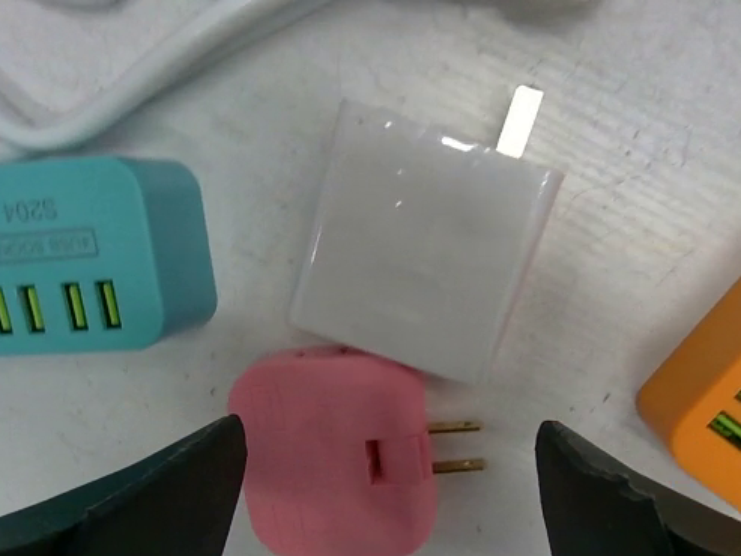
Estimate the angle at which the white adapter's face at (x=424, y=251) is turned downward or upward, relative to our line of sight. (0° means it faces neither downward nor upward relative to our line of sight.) downward by 5°
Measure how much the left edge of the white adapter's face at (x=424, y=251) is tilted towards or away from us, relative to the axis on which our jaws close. away from us by 5°
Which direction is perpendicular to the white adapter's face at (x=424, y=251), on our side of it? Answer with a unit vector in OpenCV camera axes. (-0.16, 0.12, -0.98)
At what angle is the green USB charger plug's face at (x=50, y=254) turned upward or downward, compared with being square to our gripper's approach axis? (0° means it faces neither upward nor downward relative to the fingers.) upward by 34°
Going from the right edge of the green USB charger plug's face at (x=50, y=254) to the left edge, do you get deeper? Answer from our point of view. yes
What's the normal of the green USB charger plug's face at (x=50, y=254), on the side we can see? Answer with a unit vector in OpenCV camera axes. (-0.17, 0.14, -0.98)
